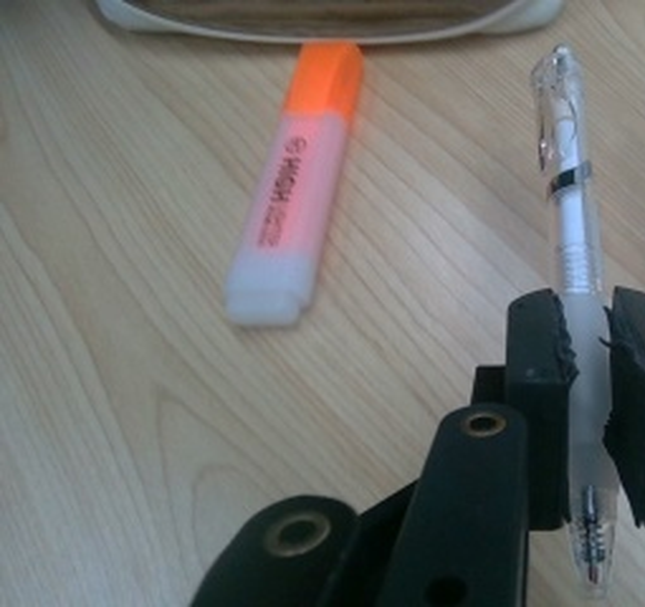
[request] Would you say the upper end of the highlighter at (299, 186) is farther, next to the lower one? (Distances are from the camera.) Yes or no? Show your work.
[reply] Ends: upper (341, 39); lower (259, 328)
Axis, lower to upper (right, down, forward): x=0.19, y=-0.88, z=0.43
Result: Yes
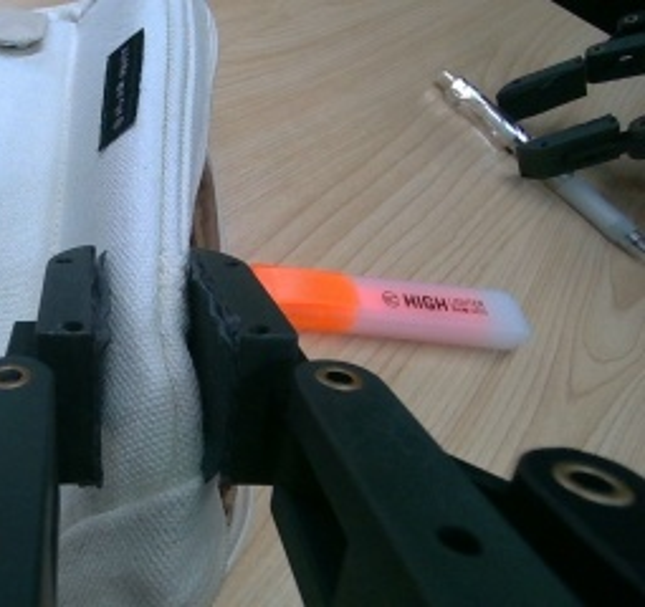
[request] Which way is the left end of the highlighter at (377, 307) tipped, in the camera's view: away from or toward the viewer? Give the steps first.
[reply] Ends: left (250, 289); right (530, 327)
Axis, right to left (right, down, forward): x=-0.86, y=-0.12, z=-0.50
Result: Toward the viewer
